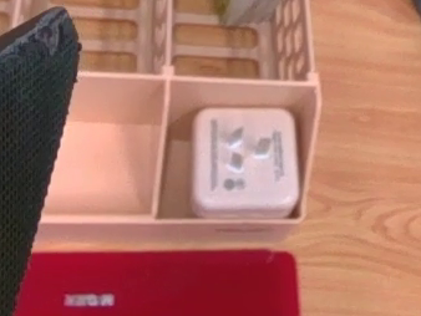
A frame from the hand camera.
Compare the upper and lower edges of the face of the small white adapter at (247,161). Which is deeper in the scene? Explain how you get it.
Normal (right, down, forward): x=0.13, y=-0.26, z=-0.96
Result: upper
